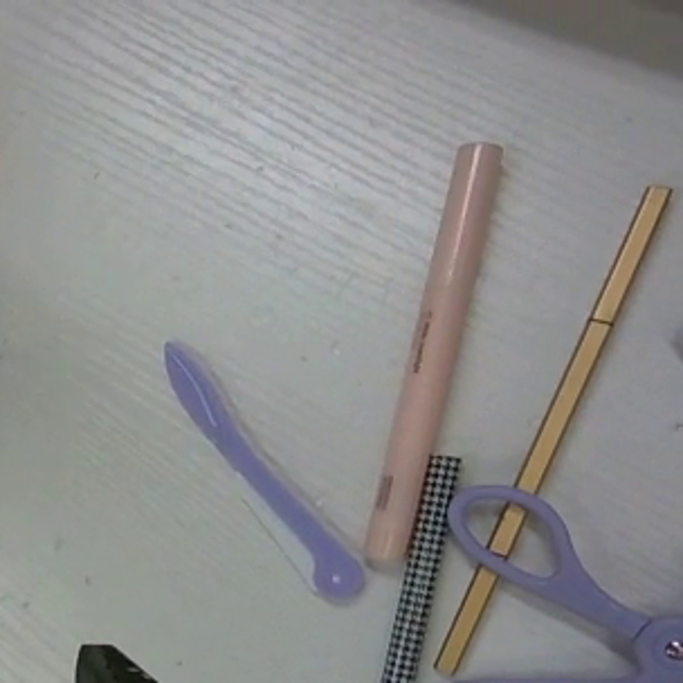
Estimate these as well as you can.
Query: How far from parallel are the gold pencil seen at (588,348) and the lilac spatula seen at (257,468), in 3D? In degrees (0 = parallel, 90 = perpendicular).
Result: 58 degrees
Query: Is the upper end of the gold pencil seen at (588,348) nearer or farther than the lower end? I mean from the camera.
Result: Farther
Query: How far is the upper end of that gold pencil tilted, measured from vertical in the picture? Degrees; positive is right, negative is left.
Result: 24
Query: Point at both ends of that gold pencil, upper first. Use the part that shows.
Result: (662,186) and (524,491)
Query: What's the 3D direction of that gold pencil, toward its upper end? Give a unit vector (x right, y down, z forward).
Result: x=0.32, y=-0.93, z=0.18
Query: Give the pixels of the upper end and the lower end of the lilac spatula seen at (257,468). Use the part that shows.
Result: (160,348) and (358,595)
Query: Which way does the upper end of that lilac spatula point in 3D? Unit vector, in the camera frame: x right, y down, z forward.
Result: x=-0.63, y=-0.75, z=0.19
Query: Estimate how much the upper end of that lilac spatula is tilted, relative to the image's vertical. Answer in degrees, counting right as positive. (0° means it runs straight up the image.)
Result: -39
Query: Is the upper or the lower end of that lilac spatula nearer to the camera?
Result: Lower
